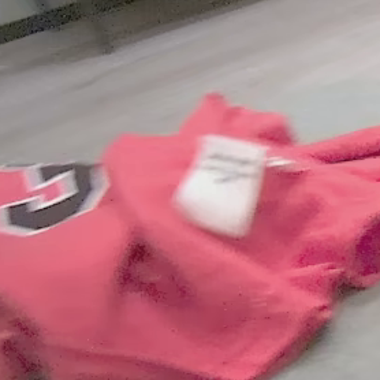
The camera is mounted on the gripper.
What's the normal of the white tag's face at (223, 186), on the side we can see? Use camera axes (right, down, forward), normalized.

x=-0.24, y=-0.50, z=-0.83

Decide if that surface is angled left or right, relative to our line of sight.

Left

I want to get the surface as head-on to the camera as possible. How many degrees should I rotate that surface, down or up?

Turn it down by 31 deg

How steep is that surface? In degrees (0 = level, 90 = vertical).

31 deg

